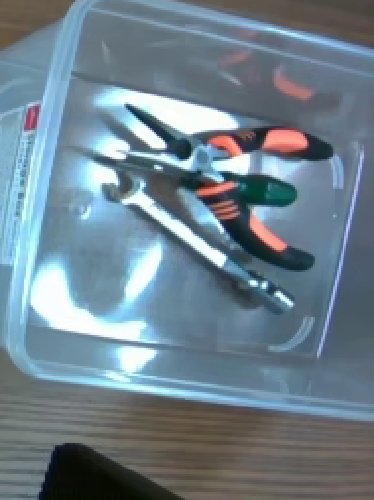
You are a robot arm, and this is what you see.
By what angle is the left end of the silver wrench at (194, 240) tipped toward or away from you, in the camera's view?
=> toward by 39 degrees
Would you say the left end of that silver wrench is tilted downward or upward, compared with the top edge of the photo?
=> up
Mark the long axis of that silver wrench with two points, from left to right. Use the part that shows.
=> (111, 179) and (289, 310)
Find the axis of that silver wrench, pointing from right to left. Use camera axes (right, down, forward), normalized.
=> x=-0.59, y=-0.52, z=-0.62
